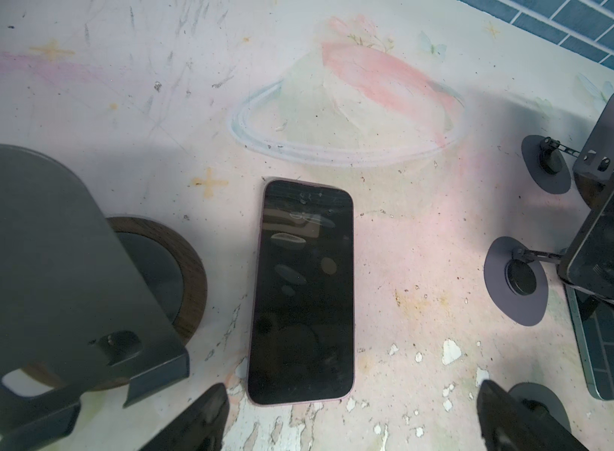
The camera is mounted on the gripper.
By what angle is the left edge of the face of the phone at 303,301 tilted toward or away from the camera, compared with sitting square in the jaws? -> 18° toward
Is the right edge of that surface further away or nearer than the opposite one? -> Further away
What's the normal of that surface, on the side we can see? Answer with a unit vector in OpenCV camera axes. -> (0.16, -0.34, -0.93)
